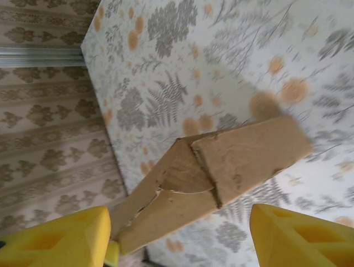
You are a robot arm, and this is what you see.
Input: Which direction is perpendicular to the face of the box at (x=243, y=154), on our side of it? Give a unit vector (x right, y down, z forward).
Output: [0.47, -0.44, -0.77]
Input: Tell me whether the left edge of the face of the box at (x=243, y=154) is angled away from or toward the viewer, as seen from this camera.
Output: toward
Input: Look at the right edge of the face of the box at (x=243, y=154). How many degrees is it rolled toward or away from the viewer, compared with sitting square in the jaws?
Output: 29 deg away
